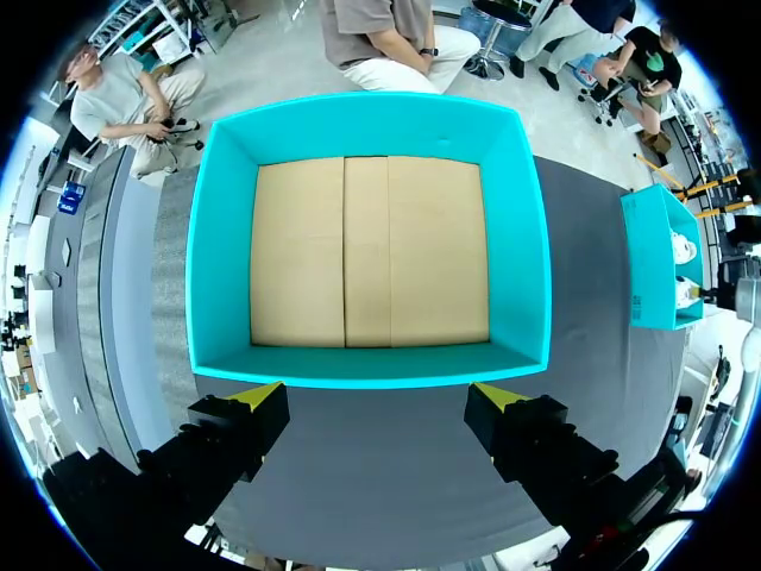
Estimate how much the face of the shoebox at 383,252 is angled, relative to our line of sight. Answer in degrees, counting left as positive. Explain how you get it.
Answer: Normal (right, down, forward): x=0.02, y=-0.03, z=-1.00
Result: -2
